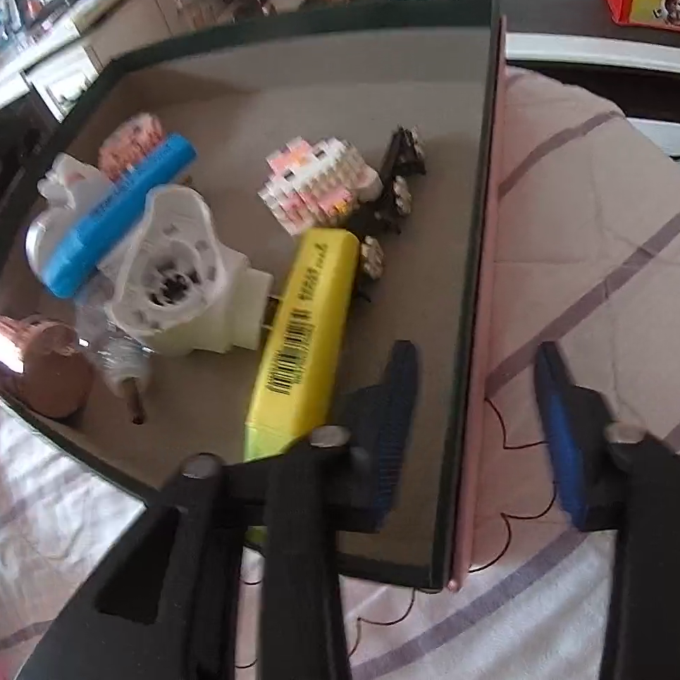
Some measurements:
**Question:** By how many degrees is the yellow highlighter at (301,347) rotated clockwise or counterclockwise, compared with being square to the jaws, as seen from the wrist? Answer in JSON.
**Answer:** {"direction": "clockwise", "degrees": 11}

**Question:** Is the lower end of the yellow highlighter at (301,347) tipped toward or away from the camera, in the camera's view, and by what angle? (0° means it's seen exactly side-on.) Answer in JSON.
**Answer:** {"direction": "toward", "degrees": 11}

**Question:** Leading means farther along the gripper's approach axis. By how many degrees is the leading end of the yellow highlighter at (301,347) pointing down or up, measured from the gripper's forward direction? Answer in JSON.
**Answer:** {"direction": "up", "degrees": 47}

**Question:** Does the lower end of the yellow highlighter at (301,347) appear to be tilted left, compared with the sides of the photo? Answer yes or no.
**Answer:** yes

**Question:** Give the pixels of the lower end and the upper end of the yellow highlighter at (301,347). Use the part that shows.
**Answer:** (273,468) and (338,227)

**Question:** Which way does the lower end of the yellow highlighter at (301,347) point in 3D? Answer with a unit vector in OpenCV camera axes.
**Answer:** (-0.25, 0.94, -0.22)

